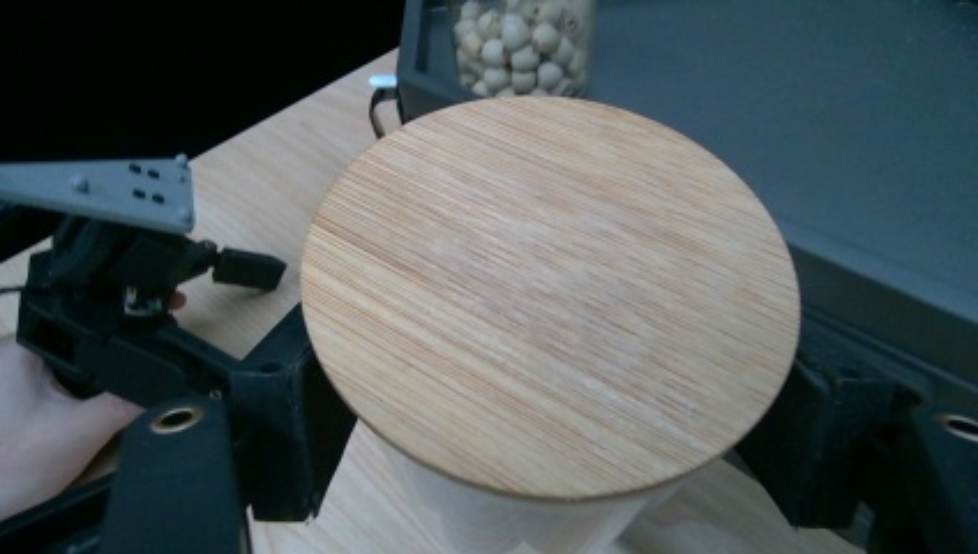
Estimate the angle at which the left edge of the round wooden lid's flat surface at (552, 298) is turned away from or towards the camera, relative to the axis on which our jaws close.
0 deg.
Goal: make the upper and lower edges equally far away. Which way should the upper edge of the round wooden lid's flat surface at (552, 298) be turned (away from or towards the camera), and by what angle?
Turn it 32 deg towards the camera.
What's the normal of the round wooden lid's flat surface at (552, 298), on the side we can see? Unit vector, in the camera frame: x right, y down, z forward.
(0.01, -0.56, -0.83)
